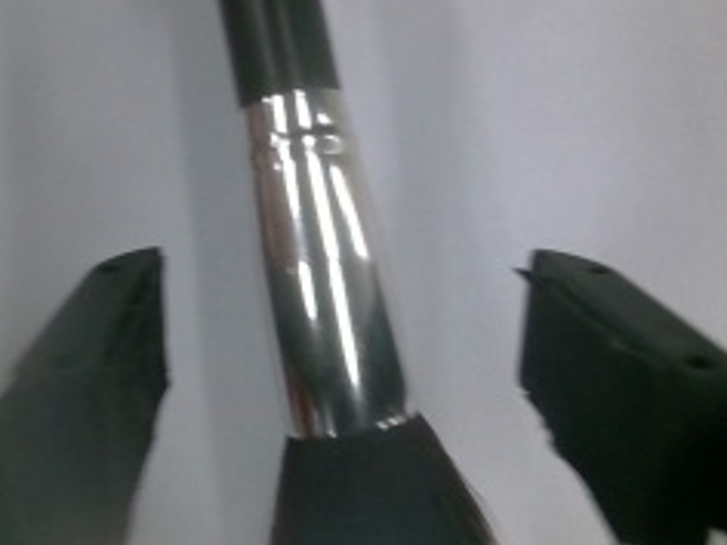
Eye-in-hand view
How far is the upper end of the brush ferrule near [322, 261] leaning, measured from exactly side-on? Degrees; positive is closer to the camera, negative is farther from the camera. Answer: -3
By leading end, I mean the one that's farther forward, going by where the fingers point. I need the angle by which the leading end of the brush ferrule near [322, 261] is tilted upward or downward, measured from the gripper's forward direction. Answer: upward by 68 degrees
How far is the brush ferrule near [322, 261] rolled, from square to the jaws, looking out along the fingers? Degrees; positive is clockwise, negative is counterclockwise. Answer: -10
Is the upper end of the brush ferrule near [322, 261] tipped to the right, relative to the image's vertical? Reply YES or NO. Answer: NO
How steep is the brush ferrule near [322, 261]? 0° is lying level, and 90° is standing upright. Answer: 2 degrees
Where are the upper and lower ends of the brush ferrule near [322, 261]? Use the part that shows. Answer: [294, 90] and [350, 434]
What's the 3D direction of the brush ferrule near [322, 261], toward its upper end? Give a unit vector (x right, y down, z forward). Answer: x=-0.16, y=-0.99, z=0.02
